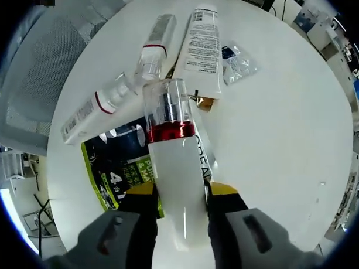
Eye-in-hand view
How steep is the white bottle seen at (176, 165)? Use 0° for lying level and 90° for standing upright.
3 degrees
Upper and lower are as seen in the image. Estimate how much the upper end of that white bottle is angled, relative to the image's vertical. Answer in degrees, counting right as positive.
-11
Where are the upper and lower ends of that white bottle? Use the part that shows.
(162, 80) and (196, 248)
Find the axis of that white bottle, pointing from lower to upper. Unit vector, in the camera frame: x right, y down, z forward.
[-0.19, -0.97, 0.13]
